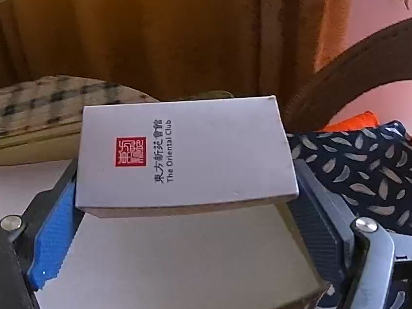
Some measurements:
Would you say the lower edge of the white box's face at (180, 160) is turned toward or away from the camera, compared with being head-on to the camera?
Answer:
Toward the camera
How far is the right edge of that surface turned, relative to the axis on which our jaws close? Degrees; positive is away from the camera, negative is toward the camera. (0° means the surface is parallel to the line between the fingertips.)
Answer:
-2
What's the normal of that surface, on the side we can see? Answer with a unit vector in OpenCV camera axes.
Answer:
[0.04, -0.37, -0.93]
